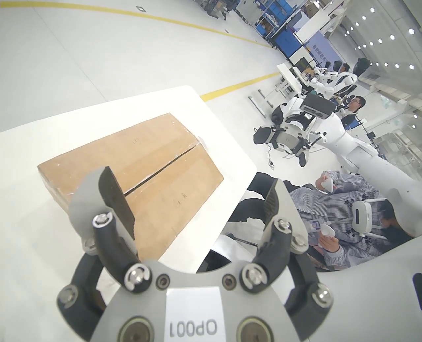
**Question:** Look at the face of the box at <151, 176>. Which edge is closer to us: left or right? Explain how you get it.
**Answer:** Normal (right, down, forward): [0.59, -0.41, -0.70]
Result: Left.

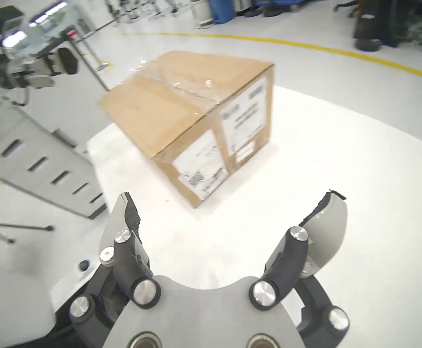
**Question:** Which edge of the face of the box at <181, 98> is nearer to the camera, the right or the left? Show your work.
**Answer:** Normal (right, down, forward): [-0.28, -0.52, -0.81]
Result: Right.

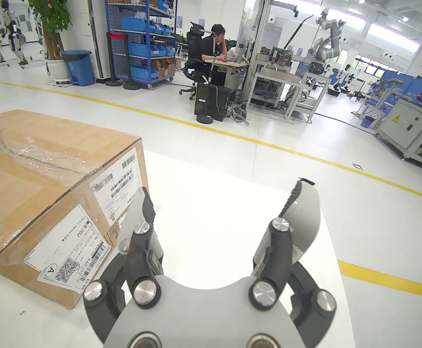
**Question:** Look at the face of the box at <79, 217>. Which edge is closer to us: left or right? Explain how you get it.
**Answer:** Normal (right, down, forward): [0.95, 0.26, -0.19]
Result: Left.

